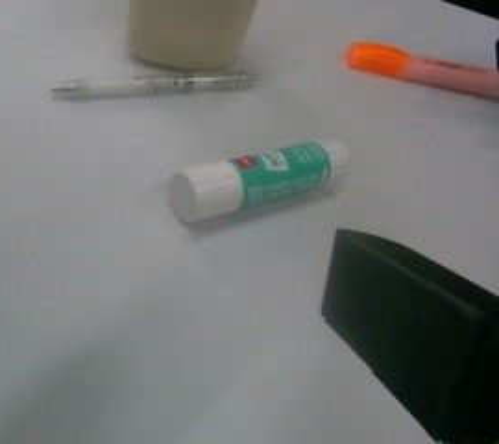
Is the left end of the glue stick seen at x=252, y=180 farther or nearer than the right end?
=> Nearer.
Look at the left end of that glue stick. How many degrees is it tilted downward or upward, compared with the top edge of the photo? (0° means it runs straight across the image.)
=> Downward by 14 degrees.
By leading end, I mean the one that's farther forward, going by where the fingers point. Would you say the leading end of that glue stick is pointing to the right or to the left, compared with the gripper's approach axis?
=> To the right.
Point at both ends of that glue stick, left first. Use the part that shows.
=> x=169, y=201 and x=348, y=156
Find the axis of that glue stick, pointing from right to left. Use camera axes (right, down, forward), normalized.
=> x=-0.76, y=0.23, z=-0.60
